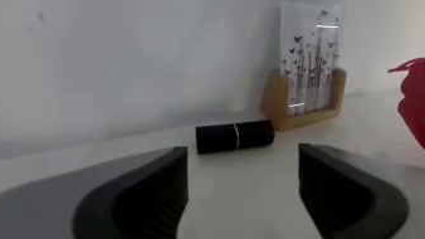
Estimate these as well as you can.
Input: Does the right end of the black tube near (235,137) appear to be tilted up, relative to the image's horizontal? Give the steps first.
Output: Ends: right (274,130); left (195,142)
Result: yes
